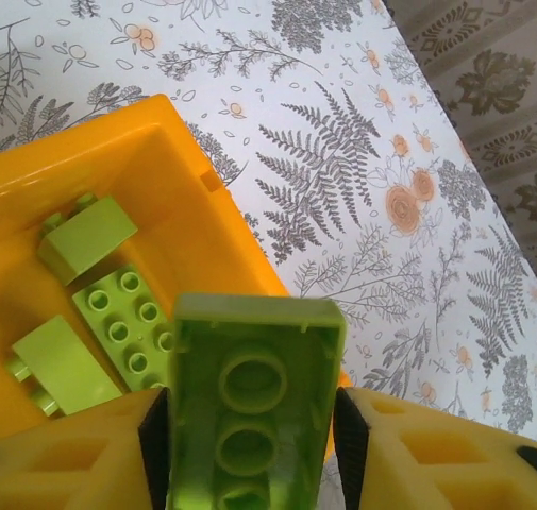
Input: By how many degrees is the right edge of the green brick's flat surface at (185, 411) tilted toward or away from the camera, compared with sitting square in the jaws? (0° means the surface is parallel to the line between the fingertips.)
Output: away by 4°
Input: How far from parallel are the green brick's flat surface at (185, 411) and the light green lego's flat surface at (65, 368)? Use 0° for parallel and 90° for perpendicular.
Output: 37°
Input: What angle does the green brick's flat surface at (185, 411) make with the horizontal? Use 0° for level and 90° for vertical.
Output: 39°
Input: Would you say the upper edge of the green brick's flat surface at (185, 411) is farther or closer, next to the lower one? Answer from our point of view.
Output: closer
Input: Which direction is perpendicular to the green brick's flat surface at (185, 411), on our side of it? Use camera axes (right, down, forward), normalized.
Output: x=0.12, y=0.26, z=-0.96
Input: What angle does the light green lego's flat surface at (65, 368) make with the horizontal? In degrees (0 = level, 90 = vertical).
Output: 3°
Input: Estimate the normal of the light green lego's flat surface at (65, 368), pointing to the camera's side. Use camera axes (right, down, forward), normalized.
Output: x=0.53, y=-0.20, z=-0.82
